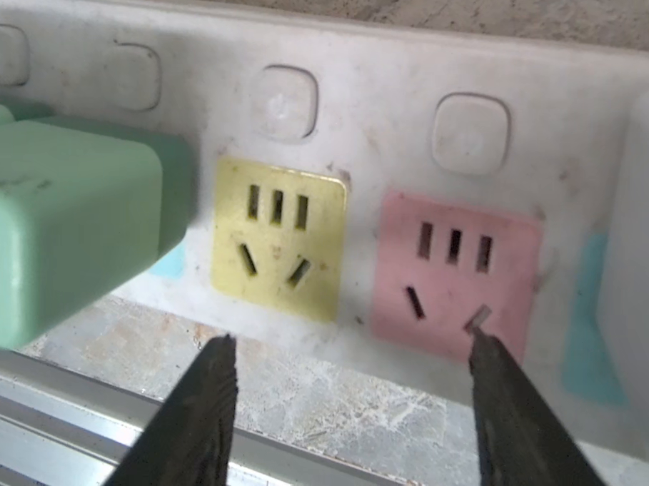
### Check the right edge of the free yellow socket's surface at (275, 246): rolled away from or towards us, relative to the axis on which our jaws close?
Towards us.

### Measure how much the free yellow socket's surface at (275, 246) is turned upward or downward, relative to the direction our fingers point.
19° upward.

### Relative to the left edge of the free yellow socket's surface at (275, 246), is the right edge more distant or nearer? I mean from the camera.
Nearer.

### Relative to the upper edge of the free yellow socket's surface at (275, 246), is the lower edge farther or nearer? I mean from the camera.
Farther.

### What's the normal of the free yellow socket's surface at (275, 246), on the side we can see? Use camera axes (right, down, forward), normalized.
(-0.32, 0.40, -0.86)

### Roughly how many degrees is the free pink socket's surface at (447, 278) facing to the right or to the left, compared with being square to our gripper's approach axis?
18° to the left.

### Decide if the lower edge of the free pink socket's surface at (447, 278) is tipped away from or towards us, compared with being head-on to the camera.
Away from us.

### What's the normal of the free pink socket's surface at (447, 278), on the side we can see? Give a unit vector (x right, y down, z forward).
(-0.33, 0.41, -0.85)

